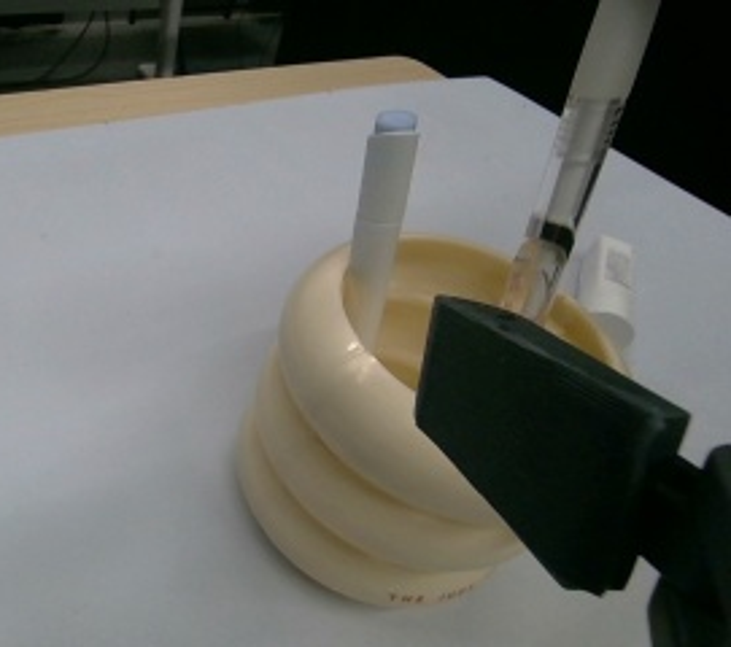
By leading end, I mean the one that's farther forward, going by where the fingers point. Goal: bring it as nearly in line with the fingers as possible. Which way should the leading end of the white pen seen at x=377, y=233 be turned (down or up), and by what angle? Turn it up by 69 deg.
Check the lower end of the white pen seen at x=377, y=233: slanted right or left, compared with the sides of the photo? Left.
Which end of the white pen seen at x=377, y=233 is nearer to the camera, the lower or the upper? The upper end.
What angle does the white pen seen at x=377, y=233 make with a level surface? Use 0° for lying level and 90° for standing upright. 76 deg.
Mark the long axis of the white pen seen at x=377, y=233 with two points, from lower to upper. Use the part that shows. x=358, y=347 and x=397, y=111
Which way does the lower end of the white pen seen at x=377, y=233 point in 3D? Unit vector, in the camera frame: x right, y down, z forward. (-0.13, 0.77, 0.62)
